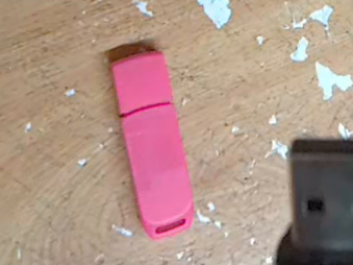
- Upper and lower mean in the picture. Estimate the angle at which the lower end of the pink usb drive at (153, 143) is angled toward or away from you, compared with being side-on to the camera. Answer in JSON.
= {"direction": "away", "degrees": 5}
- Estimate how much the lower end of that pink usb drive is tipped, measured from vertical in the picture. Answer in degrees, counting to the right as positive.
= 11
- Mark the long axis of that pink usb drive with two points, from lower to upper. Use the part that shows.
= (171, 235) and (136, 54)
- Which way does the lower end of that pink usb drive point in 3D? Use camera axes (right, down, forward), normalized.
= [0.22, 0.97, 0.08]
